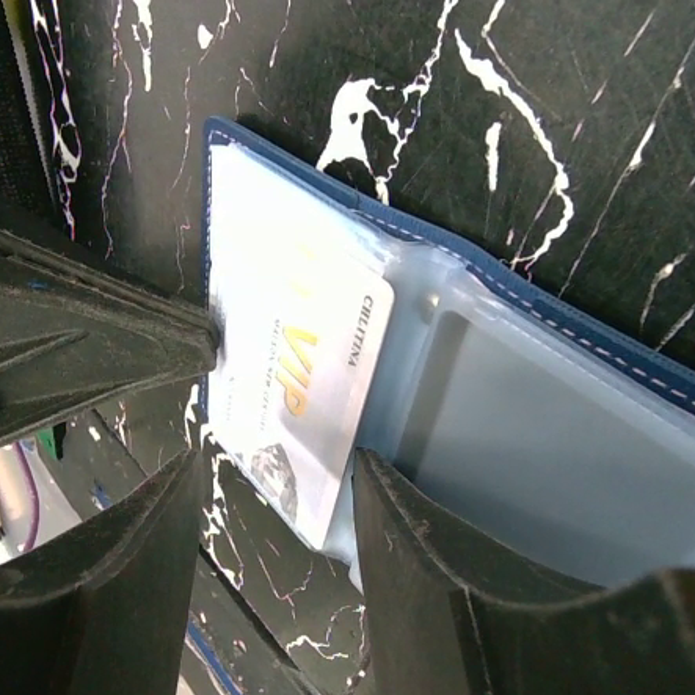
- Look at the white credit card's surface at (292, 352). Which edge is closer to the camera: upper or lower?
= The upper edge.
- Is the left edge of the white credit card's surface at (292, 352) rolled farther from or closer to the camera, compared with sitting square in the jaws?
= Farther from the camera.
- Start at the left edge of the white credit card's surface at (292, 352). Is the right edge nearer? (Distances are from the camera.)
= Yes.
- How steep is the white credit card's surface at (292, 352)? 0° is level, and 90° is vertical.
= 2°.
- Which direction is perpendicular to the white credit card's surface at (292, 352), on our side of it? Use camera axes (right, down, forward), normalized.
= [-0.73, 0.27, -0.63]
